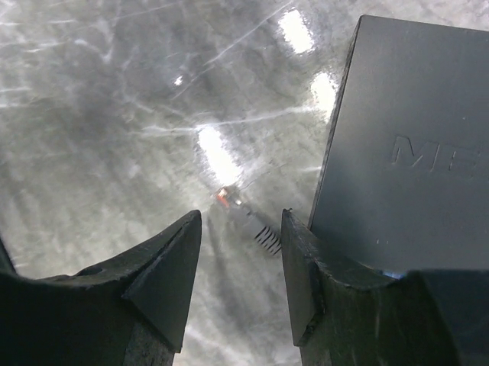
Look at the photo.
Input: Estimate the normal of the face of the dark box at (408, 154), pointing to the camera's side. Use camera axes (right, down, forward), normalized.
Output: (-0.19, 0.10, -0.98)
